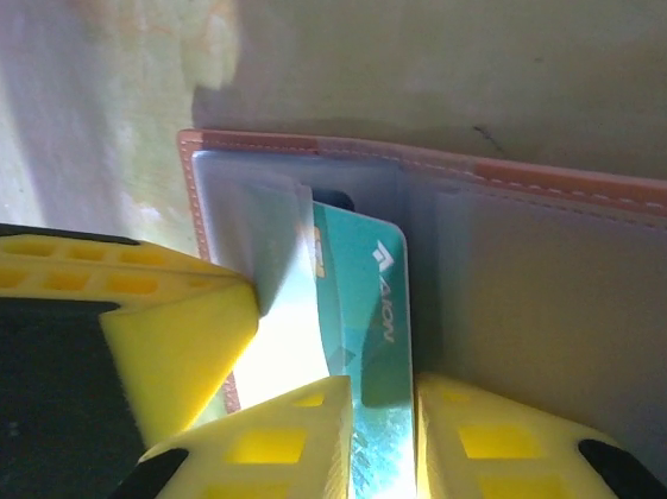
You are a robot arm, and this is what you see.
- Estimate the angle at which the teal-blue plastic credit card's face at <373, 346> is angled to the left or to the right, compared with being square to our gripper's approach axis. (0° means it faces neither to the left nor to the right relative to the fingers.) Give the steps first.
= Normal (right, down, forward): x=-0.64, y=0.35, z=-0.68
Fingers: x=0.08, y=-0.49, z=0.87
Result: 35 degrees to the left.
